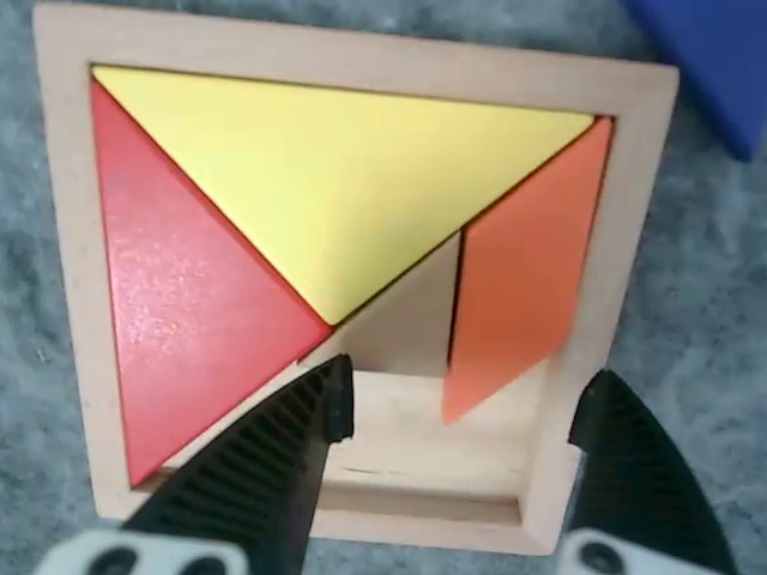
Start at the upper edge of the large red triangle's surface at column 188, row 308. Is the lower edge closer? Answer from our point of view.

no

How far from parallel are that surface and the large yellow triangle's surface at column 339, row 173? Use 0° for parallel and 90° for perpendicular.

0°

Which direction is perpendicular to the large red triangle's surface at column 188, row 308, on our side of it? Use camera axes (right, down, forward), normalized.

[-0.03, 0.35, -0.93]

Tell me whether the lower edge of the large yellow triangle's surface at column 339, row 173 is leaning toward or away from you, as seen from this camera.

away

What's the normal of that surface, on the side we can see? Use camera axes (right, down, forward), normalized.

[-0.02, 0.36, -0.93]

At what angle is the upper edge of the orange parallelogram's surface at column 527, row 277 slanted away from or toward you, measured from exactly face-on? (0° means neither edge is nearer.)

toward by 21°

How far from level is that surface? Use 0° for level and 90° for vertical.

0°

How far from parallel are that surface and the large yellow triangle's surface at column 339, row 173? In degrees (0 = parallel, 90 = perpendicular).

0°

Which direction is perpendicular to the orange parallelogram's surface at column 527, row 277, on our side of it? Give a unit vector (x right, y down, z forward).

[-0.02, 0.36, -0.93]

